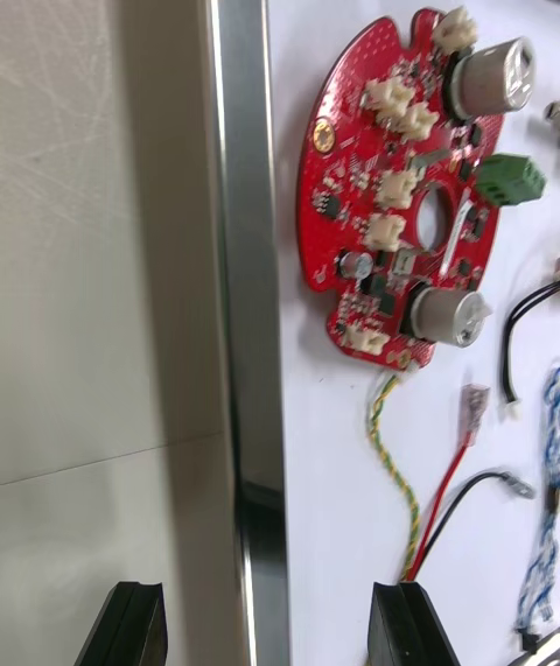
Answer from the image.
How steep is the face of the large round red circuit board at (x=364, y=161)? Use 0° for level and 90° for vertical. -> 6 deg.
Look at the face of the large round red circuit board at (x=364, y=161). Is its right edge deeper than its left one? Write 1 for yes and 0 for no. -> 1
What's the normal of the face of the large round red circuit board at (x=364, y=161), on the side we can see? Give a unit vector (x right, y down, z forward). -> x=0.61, y=0.15, z=-0.78
